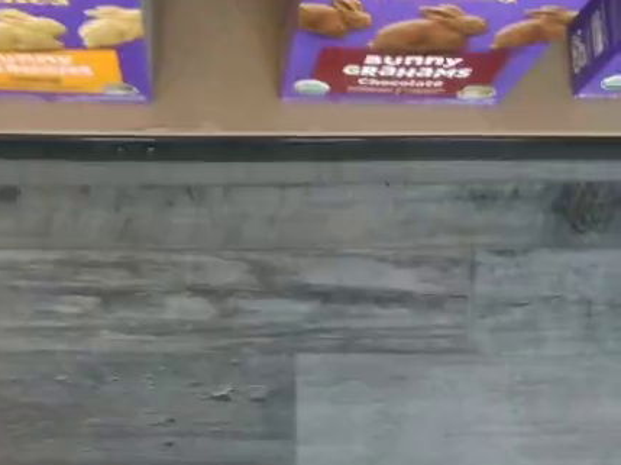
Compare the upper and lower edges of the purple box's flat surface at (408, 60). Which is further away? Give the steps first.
Normal (right, down, forward): [-0.01, 0.97, -0.24]
Result: The lower edge
